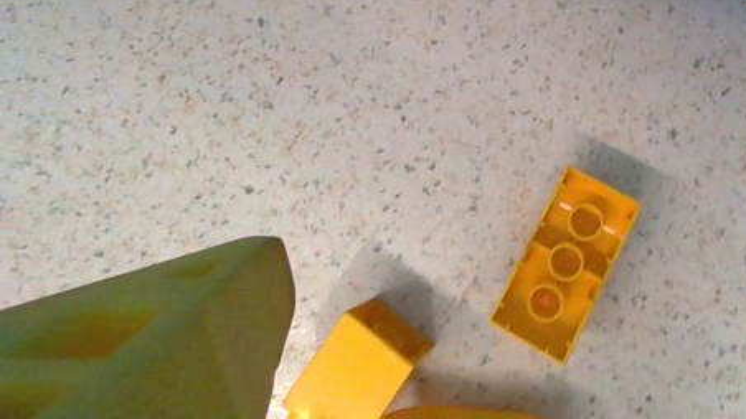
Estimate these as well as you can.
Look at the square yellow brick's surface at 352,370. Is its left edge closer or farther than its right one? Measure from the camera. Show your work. Normal (right, down, forward): (-0.30, 0.02, -0.95)
Result: farther
